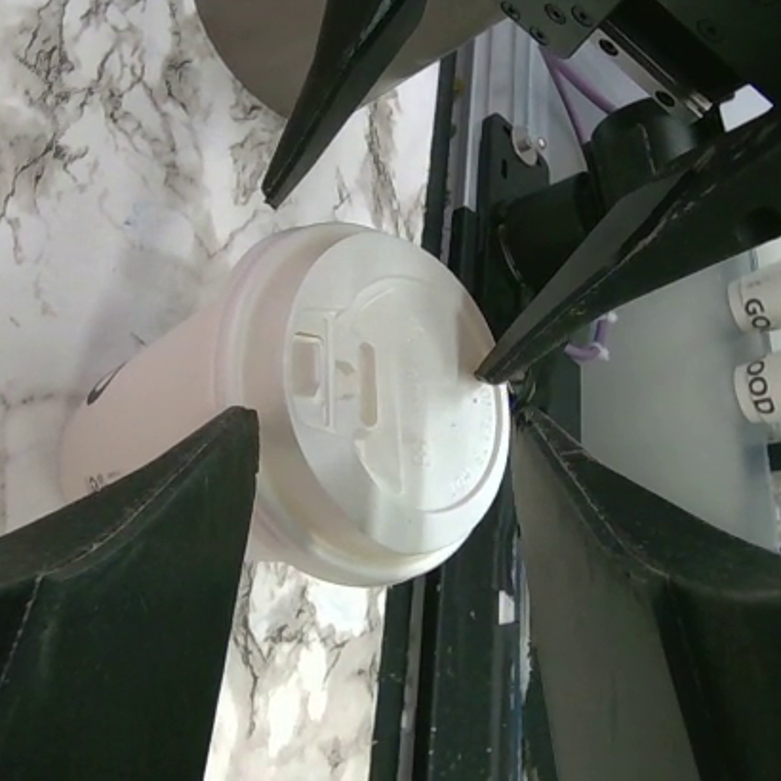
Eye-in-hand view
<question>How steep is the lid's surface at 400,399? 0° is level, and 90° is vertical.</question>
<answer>3 deg</answer>
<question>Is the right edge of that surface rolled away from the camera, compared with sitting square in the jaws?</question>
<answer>yes</answer>
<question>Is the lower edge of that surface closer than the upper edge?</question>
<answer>yes</answer>
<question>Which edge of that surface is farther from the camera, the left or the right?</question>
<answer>right</answer>
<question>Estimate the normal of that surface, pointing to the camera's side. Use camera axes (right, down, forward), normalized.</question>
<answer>[0.69, -0.20, -0.70]</answer>
